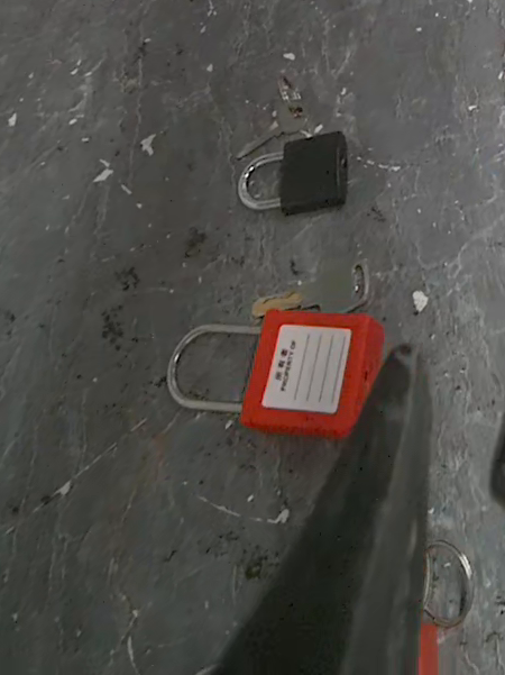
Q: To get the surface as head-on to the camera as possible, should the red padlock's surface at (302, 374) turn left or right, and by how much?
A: Turn it right by 24°
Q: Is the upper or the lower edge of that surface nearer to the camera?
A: Lower
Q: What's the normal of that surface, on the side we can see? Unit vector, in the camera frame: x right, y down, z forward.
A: (-0.44, -0.26, -0.86)
